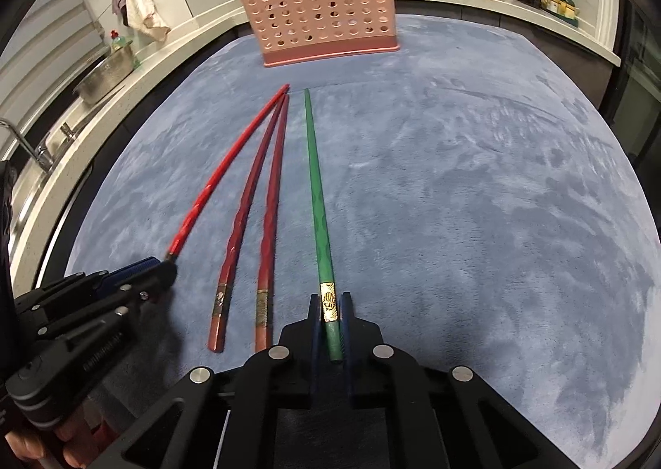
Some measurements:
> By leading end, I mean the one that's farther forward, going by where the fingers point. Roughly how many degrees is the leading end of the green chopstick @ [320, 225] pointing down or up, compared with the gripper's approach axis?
up by 46°
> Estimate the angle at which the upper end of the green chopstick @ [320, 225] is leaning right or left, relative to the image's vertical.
left by 6°
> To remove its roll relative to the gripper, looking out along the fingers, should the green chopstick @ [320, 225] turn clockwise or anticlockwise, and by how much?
turn it clockwise by 9°
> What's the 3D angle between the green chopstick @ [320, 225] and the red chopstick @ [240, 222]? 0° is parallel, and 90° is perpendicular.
10°
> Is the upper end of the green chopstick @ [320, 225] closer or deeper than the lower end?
deeper
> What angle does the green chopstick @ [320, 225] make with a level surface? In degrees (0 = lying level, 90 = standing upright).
0°
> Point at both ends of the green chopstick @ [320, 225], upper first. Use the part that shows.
[306, 88] and [336, 361]
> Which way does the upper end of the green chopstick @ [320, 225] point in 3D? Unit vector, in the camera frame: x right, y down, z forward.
(-0.11, -0.85, 0.51)
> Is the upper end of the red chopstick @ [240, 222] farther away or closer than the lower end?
farther away
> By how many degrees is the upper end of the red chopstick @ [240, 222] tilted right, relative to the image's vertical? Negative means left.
15
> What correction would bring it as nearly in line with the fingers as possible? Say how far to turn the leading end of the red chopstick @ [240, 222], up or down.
turn it down by 47°
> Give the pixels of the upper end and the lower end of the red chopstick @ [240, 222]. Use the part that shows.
[283, 96] and [214, 351]
